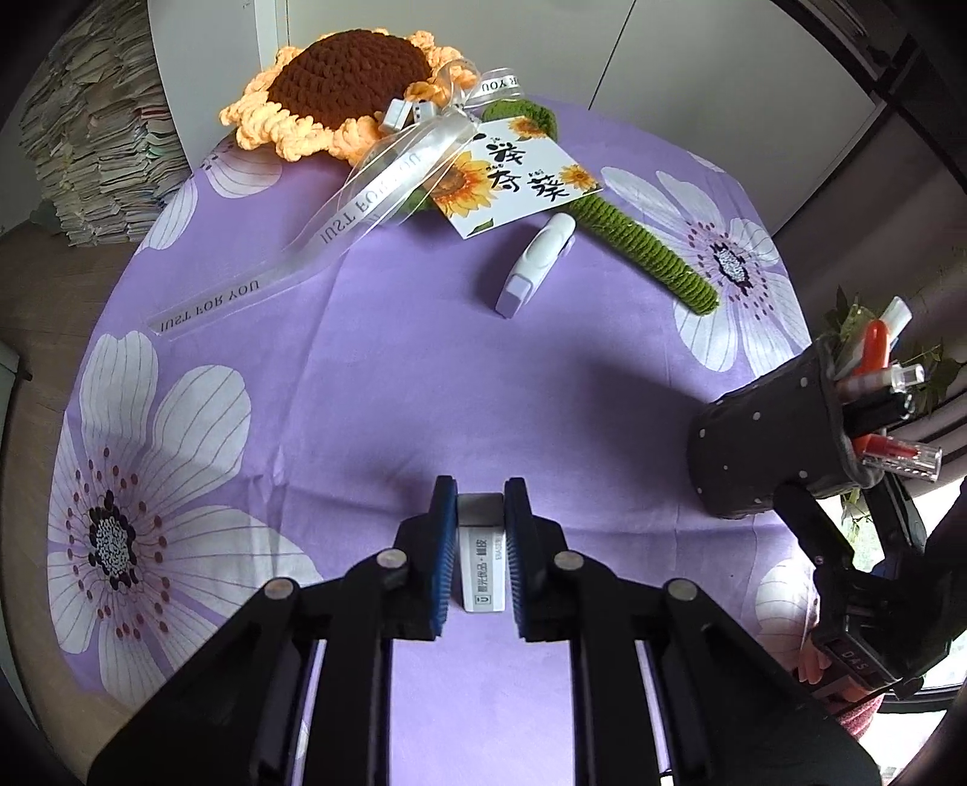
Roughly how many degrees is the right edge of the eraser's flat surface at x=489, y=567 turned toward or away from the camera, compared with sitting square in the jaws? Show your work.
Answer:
Normal (right, down, forward): [0.10, 0.35, -0.93]
Line between the fingertips: [1.00, 0.01, 0.01]
Result: 5° away from the camera
